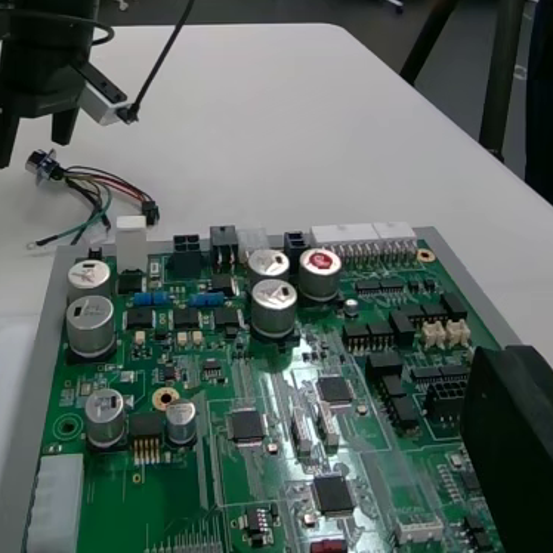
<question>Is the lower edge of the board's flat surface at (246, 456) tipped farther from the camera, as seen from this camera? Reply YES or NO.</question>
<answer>NO</answer>
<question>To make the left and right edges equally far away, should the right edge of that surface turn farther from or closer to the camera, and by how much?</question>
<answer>Turn it 3 degrees closer to the camera.</answer>
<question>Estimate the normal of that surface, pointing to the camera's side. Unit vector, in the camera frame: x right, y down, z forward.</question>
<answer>x=0.06, y=-0.76, z=-0.64</answer>
